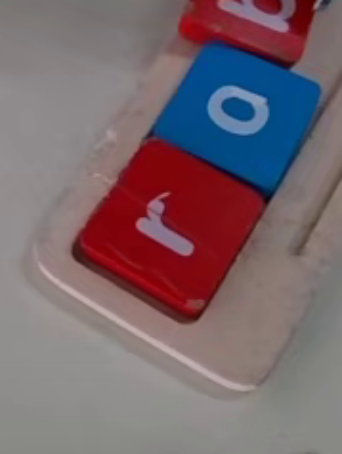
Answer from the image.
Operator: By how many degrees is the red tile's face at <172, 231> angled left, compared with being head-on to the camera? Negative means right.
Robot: -5
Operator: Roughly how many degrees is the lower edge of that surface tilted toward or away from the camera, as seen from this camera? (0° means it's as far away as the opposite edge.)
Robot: Toward by 20 deg
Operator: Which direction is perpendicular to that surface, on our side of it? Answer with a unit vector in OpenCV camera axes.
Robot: x=0.08, y=-0.34, z=-0.94
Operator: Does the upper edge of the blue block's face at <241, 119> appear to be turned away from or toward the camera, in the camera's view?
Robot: Away
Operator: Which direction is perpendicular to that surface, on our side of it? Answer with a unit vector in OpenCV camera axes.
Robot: x=0.09, y=-0.37, z=-0.93
